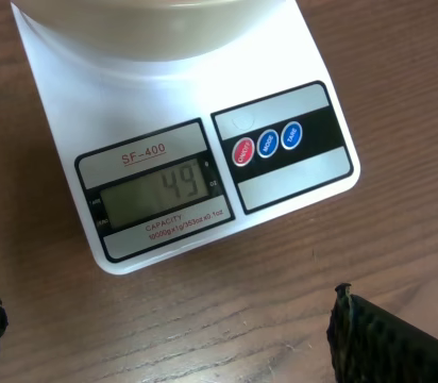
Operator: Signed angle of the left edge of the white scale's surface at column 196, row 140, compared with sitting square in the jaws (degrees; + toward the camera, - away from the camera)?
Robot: 7
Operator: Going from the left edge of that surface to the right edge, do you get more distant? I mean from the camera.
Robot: Yep.
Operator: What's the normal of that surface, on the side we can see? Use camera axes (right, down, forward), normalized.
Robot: (0.27, -0.04, -0.96)
